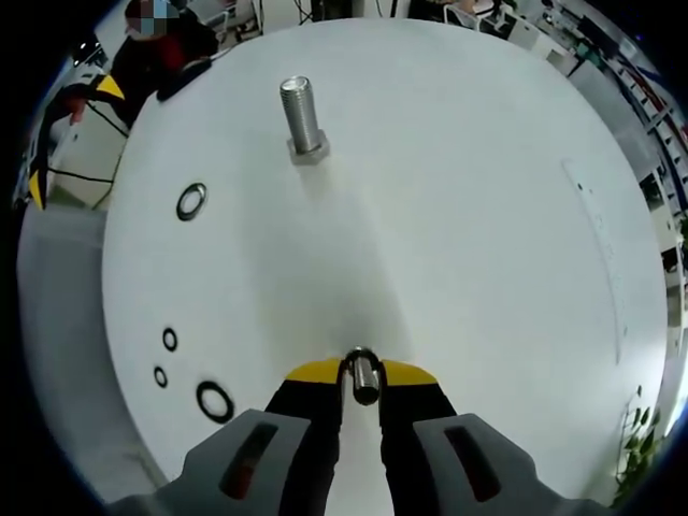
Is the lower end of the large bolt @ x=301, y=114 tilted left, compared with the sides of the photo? no
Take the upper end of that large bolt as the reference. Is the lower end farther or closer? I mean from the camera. farther
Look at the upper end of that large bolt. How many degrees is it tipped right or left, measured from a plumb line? right by 1 degree
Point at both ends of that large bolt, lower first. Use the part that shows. x=309, y=152 and x=293, y=76
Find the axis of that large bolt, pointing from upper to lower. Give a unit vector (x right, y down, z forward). x=0.03, y=0.29, z=0.96
